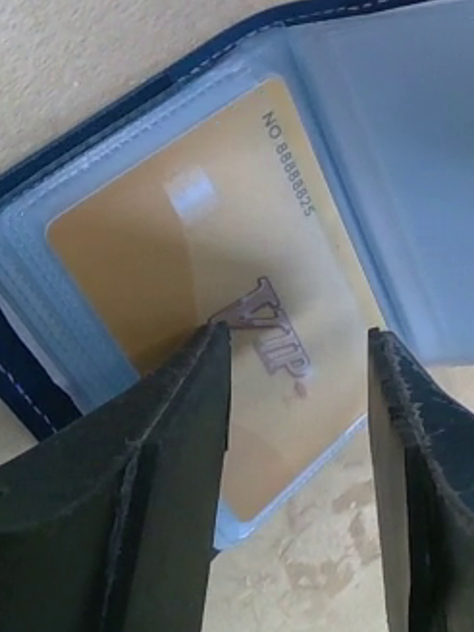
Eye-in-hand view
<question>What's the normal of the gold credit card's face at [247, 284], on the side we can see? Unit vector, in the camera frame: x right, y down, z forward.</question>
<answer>x=0.51, y=0.34, z=-0.79</answer>
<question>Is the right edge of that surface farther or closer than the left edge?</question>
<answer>Farther.</answer>
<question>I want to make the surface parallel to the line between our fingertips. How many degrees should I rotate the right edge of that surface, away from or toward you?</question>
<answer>Turn it 37 degrees toward me.</answer>
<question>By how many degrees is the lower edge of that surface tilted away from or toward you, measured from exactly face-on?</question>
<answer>21 degrees away.</answer>
